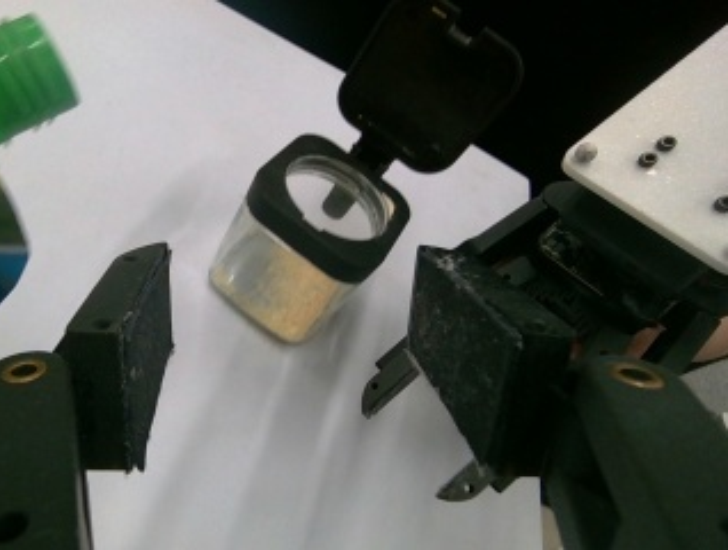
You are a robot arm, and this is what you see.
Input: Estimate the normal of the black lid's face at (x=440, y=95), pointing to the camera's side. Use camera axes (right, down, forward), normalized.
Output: [-0.36, 0.43, -0.83]
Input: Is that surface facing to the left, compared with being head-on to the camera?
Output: Yep.
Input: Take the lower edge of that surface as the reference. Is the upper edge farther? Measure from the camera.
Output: Nope.
